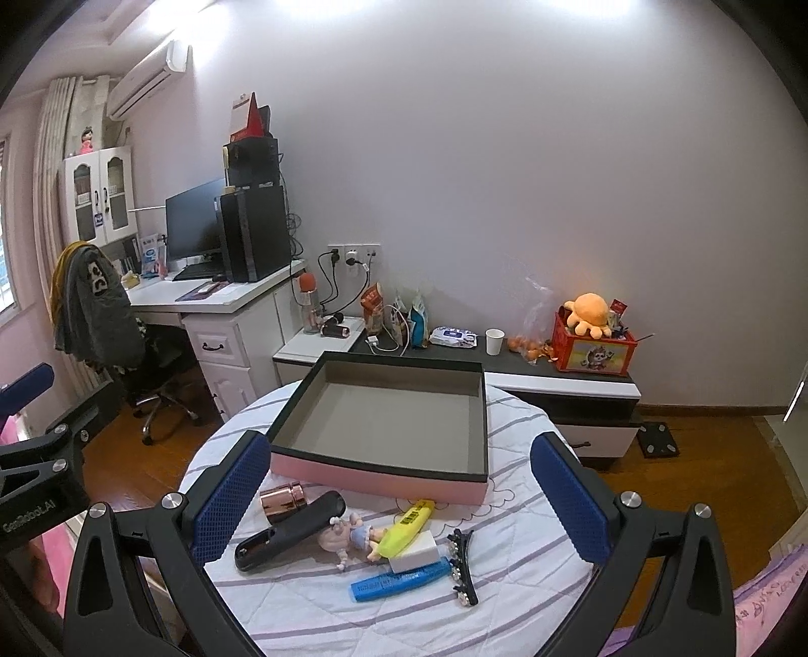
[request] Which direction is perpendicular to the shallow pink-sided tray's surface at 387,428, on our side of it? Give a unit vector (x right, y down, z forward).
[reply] [-0.02, -0.89, -0.45]
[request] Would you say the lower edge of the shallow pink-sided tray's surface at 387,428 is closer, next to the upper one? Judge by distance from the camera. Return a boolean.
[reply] True
